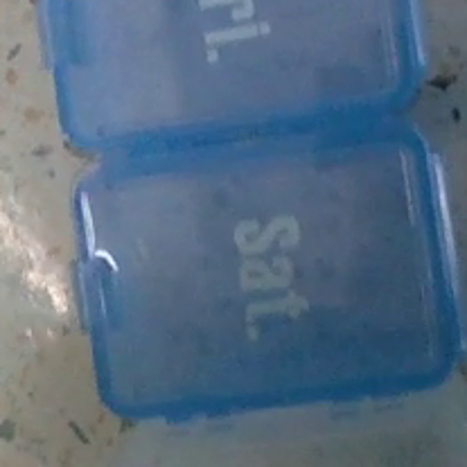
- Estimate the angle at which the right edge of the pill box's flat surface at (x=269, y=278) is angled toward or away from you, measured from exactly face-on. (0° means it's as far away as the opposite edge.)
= toward me by 12 deg
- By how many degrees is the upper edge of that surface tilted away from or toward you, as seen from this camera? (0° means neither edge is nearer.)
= toward me by 10 deg
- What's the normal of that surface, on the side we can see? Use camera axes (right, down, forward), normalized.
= x=-0.24, y=0.12, z=-0.96
